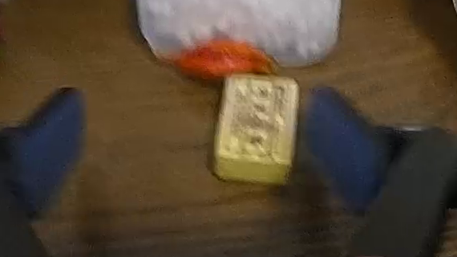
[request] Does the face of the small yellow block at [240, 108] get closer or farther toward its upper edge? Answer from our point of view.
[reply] farther
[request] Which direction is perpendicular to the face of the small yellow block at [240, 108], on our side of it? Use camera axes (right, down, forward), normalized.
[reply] [0.02, -0.57, -0.82]
